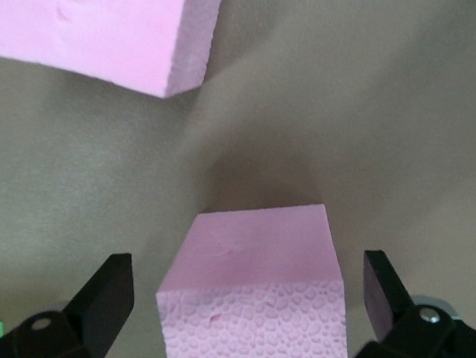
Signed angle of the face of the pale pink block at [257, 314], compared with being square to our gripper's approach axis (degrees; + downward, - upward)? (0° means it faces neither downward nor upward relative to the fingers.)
1
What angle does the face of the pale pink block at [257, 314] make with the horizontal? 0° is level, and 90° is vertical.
3 deg.
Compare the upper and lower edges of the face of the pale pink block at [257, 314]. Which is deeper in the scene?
The lower edge.
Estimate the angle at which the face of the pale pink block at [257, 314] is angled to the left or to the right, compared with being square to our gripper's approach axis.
4 deg to the left.
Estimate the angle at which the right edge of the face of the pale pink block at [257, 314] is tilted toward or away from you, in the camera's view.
6 deg toward me.
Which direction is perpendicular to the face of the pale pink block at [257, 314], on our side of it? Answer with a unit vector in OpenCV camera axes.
x=-0.14, y=0.28, z=-0.95
